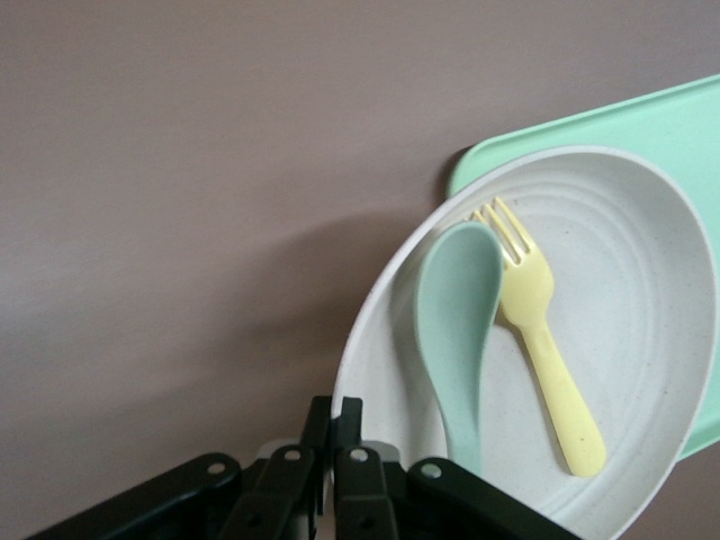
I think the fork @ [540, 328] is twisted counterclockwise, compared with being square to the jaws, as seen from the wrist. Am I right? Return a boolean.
True

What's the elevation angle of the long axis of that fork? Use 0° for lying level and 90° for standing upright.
6°.

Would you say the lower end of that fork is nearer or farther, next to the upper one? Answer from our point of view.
Farther.

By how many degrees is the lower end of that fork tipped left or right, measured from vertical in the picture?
17° right.

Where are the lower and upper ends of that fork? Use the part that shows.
[585, 476] and [499, 197]

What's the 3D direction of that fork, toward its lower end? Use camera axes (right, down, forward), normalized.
[0.39, 0.88, 0.28]

